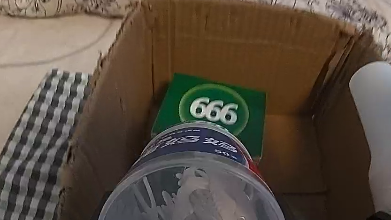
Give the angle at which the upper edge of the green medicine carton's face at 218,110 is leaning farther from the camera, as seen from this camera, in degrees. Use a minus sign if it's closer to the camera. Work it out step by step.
Normal (right, down, forward): x=0.07, y=-0.62, z=-0.78
Result: 39
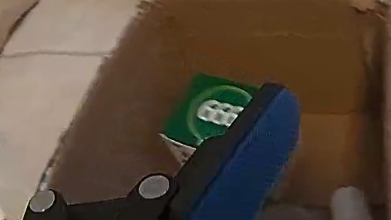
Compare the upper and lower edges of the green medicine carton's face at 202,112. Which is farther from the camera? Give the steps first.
Normal (right, down, forward): x=-0.35, y=-0.62, z=-0.70
Result: Upper
